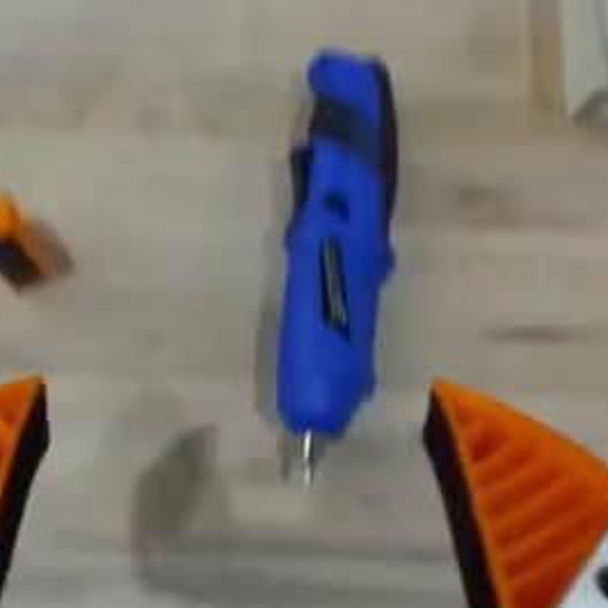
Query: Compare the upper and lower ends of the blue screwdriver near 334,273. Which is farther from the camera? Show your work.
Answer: Ends: lower 306,483; upper 363,53
Axis, upper to lower (right, down, forward): x=-0.13, y=0.95, z=-0.28
Result: The upper end
